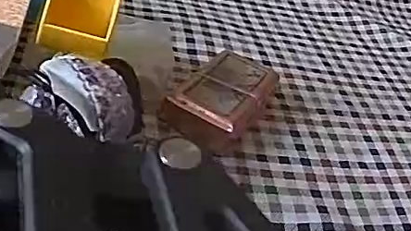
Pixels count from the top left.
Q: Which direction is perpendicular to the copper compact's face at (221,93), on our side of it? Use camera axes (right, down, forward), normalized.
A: (0.32, -0.79, -0.52)
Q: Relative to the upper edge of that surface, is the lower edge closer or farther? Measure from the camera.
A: closer
